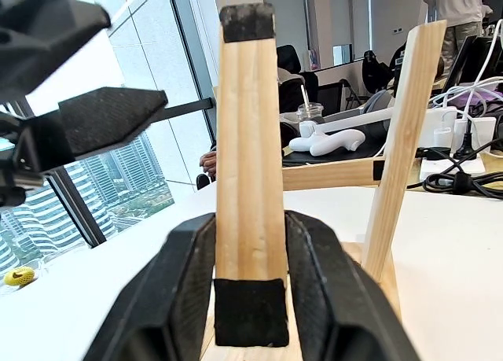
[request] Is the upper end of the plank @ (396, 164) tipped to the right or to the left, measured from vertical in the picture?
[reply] To the right
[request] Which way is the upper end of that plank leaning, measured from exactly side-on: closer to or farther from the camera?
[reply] Closer to the camera
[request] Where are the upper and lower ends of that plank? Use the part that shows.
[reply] (428, 22) and (369, 278)
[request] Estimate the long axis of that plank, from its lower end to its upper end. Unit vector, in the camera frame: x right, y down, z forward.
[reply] [0.02, -0.96, -0.26]
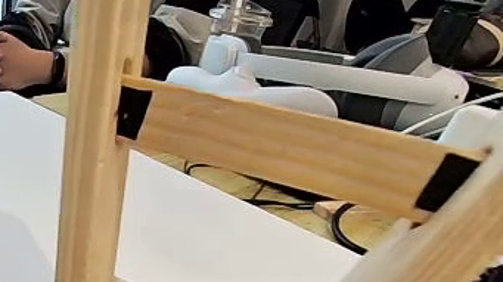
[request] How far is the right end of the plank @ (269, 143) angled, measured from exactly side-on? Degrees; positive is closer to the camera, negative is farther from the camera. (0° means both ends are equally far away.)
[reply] 1
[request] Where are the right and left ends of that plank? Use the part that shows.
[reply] (461, 195) and (116, 104)
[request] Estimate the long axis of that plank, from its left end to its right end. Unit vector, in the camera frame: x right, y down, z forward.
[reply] [0.95, 0.32, -0.05]
